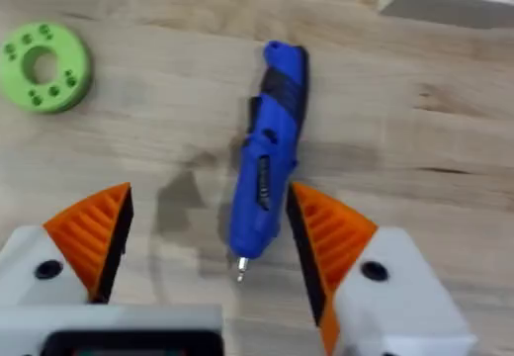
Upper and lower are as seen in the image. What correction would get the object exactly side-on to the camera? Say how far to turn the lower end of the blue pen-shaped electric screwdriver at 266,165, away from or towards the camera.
turn it 6° away from the camera
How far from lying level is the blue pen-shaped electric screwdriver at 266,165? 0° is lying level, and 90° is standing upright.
3°
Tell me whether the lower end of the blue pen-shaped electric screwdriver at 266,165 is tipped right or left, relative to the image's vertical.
left
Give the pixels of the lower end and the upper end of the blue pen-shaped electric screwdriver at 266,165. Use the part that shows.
239,281 and 294,44
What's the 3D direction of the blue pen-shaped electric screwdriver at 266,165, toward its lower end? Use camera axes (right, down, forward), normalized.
(-0.22, 0.97, -0.05)
